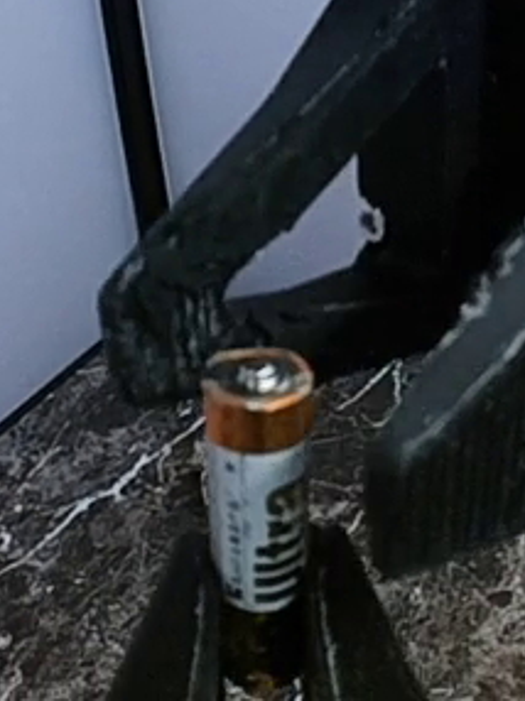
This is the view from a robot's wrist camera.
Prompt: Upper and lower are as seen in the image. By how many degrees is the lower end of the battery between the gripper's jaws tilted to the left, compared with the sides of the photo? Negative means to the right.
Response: 0

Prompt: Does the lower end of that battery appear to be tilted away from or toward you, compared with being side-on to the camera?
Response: away

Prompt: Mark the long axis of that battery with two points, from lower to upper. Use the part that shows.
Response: [260, 694] and [258, 349]

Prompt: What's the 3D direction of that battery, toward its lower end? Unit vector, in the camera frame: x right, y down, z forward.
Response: (0.00, 0.86, 0.50)

